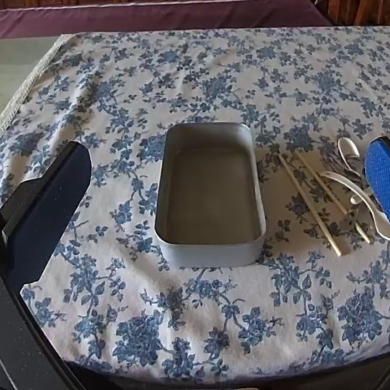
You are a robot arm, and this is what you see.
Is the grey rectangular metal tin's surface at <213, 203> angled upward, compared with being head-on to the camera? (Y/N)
Y
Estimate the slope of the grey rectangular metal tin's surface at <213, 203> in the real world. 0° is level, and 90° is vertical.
1°
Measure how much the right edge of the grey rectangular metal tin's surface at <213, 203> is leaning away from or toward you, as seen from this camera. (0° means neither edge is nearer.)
2° toward me
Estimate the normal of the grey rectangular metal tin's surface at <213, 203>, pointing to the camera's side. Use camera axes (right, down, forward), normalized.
(-0.06, -0.61, -0.79)
